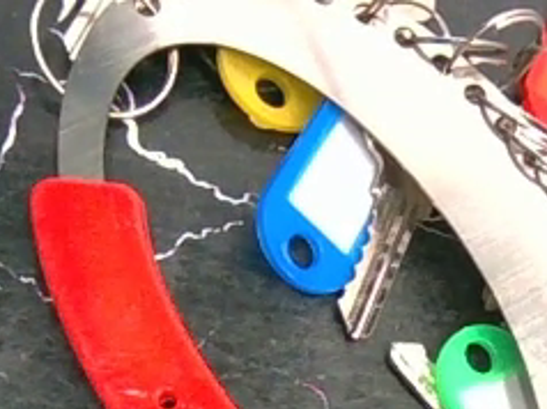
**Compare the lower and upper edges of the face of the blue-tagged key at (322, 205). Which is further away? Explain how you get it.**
Normal (right, down, forward): x=0.46, y=-0.23, z=-0.86
Result: The upper edge

